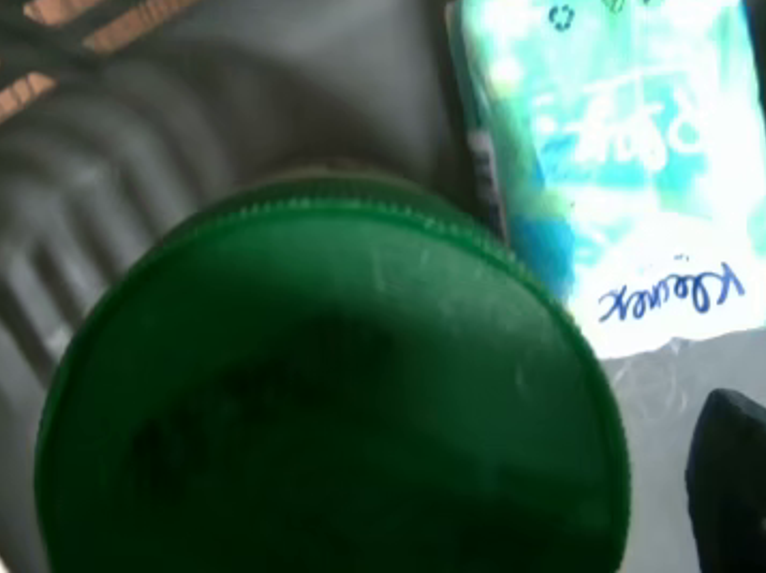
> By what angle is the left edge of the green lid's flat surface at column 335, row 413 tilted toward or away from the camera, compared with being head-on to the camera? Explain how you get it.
Normal (right, down, forward): [0.07, 0.20, -0.98]
Result: 0 degrees
